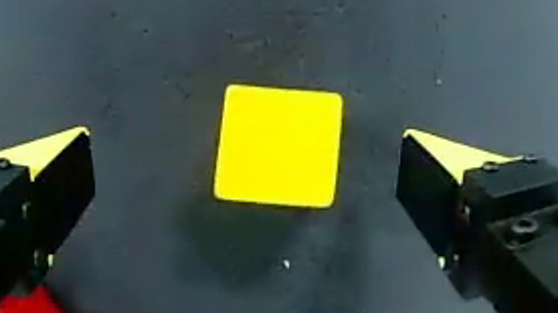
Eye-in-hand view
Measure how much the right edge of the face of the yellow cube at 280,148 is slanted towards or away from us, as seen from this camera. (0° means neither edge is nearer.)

4° away

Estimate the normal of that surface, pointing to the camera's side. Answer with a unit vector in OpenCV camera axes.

x=0.06, y=0.01, z=-1.00

